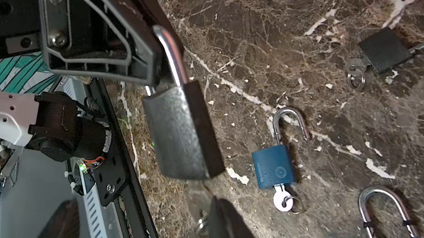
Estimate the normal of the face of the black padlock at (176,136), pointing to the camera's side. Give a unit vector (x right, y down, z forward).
x=-0.63, y=0.25, z=-0.74
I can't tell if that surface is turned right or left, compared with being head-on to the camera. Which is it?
left
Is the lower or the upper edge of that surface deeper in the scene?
lower
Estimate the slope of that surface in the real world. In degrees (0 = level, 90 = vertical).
28 deg
